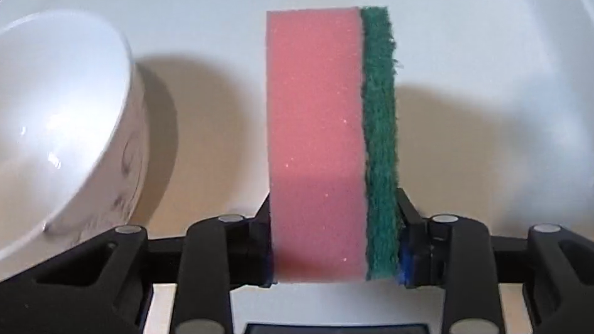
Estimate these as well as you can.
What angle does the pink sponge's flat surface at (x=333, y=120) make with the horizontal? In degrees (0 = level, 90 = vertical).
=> 24°
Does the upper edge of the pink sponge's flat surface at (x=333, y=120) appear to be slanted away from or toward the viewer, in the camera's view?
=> away from the viewer
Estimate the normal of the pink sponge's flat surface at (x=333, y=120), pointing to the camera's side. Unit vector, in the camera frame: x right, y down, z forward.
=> (-0.09, -0.16, -0.98)
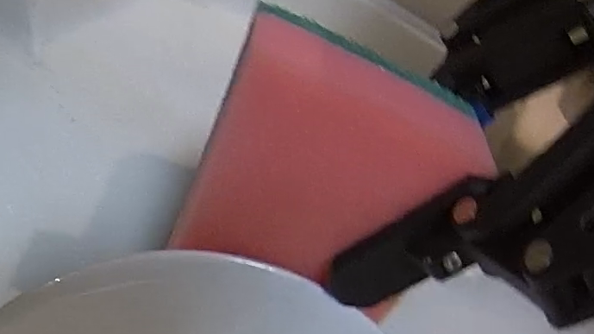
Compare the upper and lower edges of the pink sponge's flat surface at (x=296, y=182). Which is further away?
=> the lower edge
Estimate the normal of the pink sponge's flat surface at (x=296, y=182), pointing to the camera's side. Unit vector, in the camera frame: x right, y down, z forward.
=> (-0.28, 0.48, -0.83)
